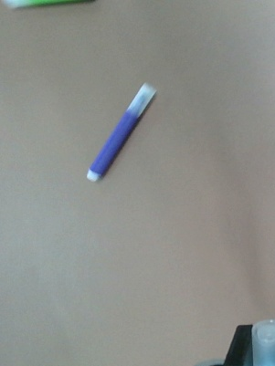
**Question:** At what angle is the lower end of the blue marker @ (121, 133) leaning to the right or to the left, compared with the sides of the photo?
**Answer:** 32° left

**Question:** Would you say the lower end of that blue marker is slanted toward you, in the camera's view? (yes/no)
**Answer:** No

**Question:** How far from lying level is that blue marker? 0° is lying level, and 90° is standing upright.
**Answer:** 1°

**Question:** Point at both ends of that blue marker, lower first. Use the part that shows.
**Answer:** (91, 181) and (150, 86)

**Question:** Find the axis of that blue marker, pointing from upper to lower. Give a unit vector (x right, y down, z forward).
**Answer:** x=-0.50, y=0.81, z=0.31

